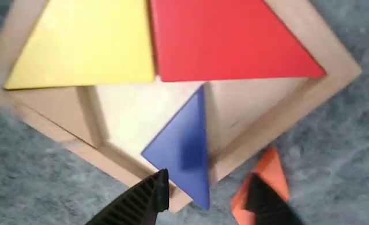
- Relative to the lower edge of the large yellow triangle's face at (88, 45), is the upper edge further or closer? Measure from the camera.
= closer
